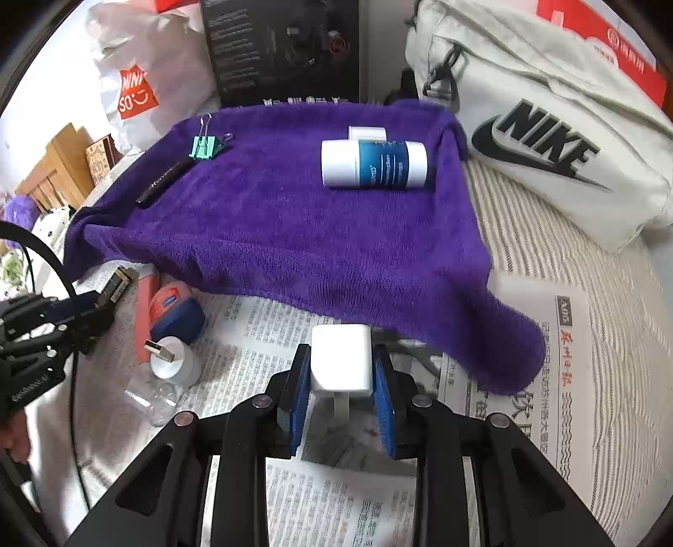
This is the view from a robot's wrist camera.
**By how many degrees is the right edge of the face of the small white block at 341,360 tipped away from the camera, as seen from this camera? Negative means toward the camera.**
-4

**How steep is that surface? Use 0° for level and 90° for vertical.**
5 degrees

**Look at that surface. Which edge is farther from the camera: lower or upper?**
upper

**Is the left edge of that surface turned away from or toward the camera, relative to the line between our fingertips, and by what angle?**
4 degrees away

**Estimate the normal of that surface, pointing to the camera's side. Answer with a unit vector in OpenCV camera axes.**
(-0.09, -0.51, -0.86)

